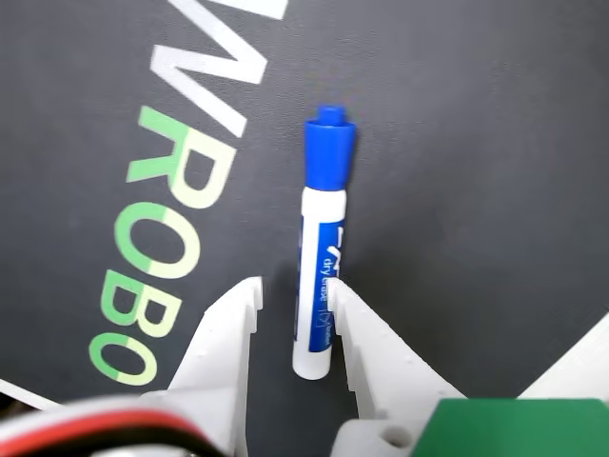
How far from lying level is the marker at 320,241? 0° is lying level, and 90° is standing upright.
2 degrees
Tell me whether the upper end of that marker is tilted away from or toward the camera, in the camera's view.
toward the camera
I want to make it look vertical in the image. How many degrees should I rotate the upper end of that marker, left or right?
turn it left by 5 degrees
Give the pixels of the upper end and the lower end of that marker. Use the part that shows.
333,105 and 307,379
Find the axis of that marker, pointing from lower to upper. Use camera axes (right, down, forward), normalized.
(0.07, -0.93, -0.37)
